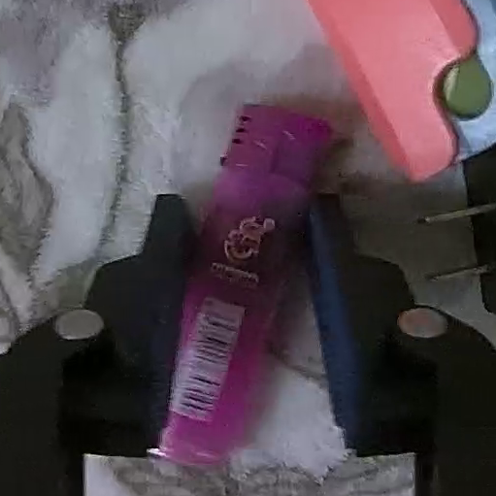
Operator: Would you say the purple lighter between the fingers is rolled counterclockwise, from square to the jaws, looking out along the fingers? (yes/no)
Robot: No
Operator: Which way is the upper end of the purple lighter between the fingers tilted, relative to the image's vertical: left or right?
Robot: Right
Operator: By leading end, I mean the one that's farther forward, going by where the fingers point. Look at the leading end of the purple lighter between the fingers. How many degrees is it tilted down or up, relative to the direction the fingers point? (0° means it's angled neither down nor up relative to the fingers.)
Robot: Up by 61 degrees
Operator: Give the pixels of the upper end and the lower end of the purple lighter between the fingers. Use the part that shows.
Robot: (277, 108) and (196, 466)
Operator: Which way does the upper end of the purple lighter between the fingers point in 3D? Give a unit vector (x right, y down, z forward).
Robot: x=0.21, y=-0.97, z=-0.07
